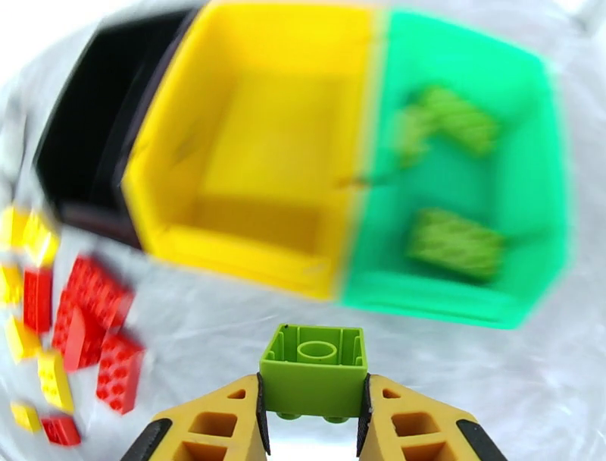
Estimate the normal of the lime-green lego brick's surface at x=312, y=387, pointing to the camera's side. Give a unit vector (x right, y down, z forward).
(-0.10, 0.10, -0.99)
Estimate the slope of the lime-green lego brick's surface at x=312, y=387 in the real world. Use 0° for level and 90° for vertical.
15 degrees
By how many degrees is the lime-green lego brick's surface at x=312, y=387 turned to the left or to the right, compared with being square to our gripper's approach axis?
4 degrees to the left
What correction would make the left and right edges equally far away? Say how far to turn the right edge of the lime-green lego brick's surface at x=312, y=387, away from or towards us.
Turn it 5 degrees away from us
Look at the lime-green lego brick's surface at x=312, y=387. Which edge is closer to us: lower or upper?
The upper edge
